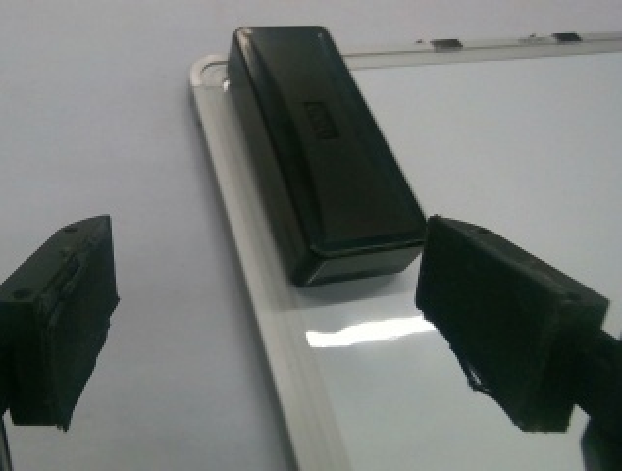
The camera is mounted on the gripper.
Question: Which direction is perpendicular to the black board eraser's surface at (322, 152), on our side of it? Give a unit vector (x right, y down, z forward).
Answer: (0.25, -0.50, -0.83)

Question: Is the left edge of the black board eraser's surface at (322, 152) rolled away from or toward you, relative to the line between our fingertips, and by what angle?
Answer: 5 degrees toward me

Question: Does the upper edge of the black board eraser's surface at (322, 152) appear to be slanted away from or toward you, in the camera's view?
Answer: Away from me

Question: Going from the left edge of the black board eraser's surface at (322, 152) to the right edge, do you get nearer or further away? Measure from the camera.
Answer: Further away

